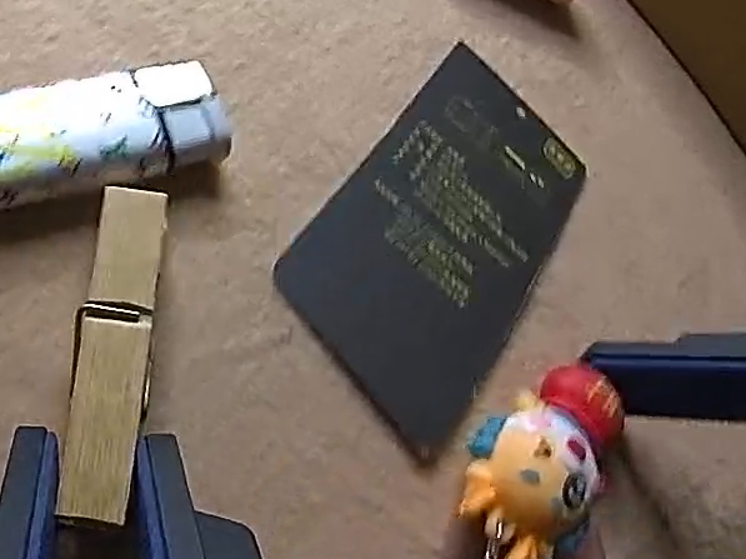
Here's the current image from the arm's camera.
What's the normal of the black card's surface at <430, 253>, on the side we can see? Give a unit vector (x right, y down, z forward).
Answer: x=0.45, y=-0.37, z=-0.81
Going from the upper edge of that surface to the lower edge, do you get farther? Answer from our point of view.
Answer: No
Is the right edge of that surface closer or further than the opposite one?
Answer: Further
